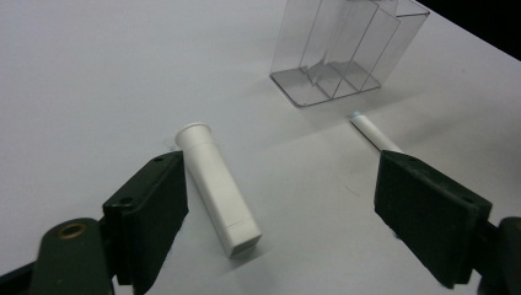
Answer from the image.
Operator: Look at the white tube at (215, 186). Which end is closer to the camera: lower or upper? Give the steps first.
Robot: Ends: lower (244, 248); upper (187, 125)
Axis, upper to lower (right, down, forward): x=0.46, y=0.75, z=-0.48
Result: Lower
